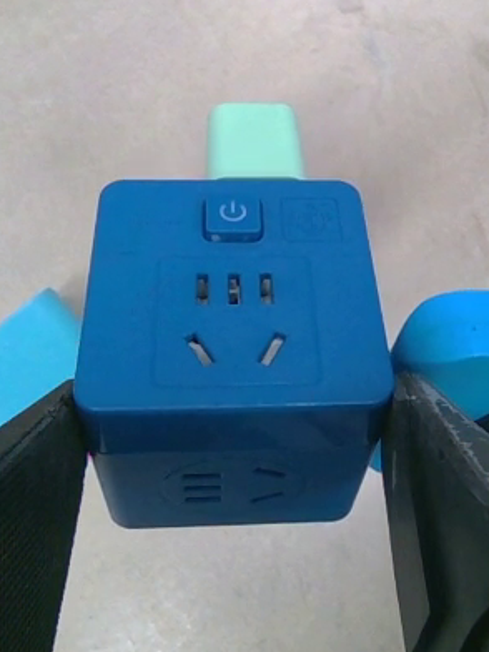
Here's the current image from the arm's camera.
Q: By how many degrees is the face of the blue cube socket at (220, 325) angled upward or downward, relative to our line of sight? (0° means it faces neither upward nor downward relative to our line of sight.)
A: upward by 34 degrees
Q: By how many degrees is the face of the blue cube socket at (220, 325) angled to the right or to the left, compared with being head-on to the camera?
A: 0 degrees
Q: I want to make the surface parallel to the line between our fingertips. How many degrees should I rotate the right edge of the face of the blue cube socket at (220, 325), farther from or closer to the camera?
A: turn it closer to the camera by 3 degrees
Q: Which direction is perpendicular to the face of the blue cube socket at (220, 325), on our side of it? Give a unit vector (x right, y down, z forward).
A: [0.02, -0.56, -0.82]
